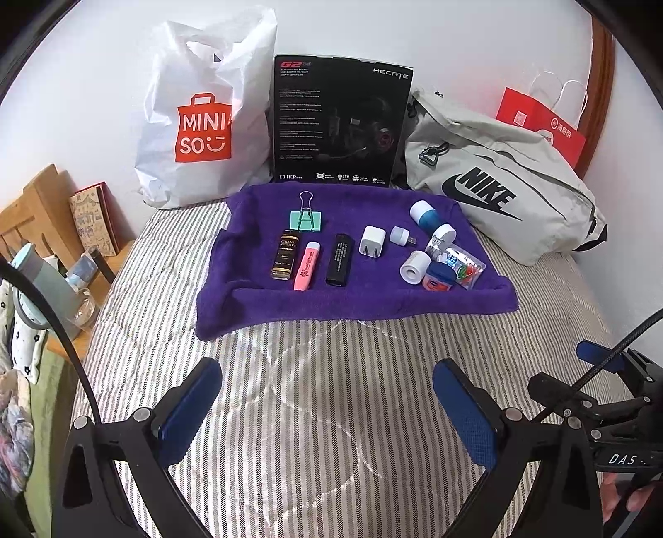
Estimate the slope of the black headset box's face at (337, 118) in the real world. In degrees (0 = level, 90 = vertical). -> 90 deg
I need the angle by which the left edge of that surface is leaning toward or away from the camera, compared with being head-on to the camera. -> toward the camera by 5 deg
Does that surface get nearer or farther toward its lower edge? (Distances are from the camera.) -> farther
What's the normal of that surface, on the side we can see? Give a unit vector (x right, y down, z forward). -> (0.06, 0.73, -0.68)
